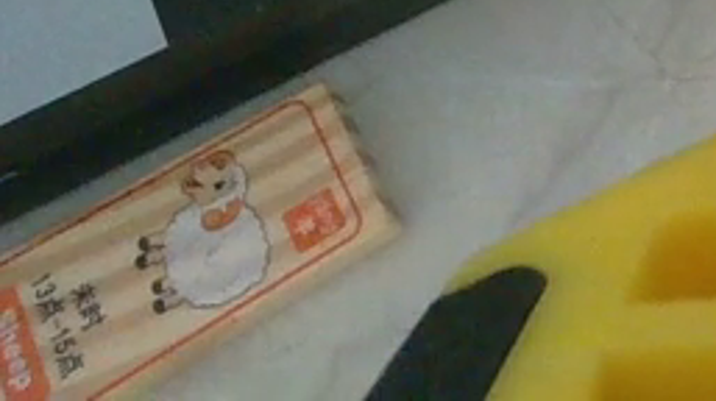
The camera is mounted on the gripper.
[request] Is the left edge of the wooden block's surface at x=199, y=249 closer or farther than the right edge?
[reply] Farther.
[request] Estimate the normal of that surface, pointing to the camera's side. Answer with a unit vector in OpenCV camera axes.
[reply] [-0.22, -0.10, -0.97]
